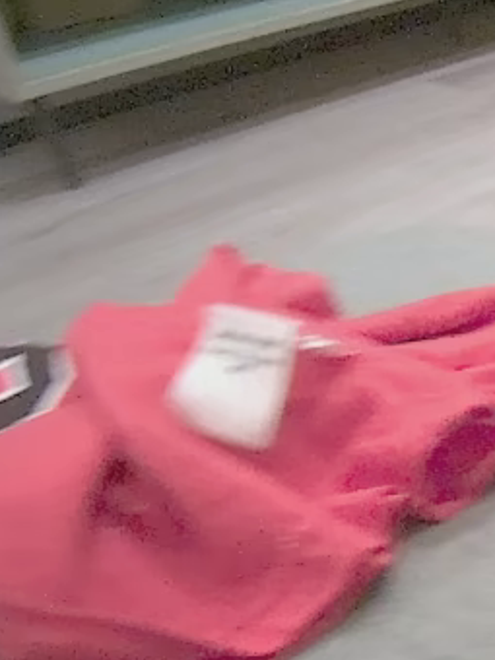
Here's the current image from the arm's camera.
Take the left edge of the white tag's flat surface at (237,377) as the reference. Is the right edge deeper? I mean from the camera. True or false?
False.
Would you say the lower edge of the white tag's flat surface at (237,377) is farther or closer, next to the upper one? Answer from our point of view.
Closer.
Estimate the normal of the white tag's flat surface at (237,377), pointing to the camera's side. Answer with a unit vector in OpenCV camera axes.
x=-0.19, y=-0.55, z=-0.82
